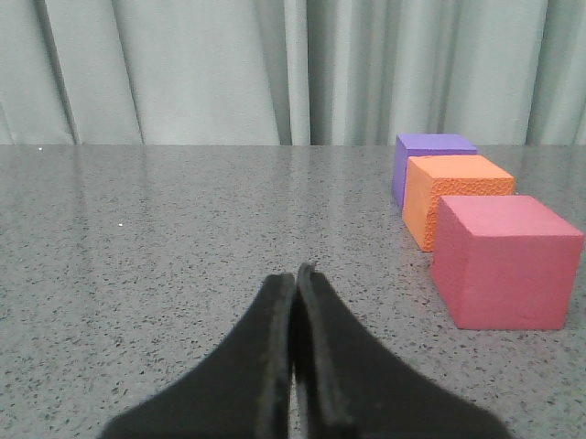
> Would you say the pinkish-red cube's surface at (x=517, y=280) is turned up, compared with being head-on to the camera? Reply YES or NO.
NO
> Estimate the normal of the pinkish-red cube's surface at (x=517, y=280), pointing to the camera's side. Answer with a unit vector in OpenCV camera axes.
x=-0.04, y=0.41, z=-0.91
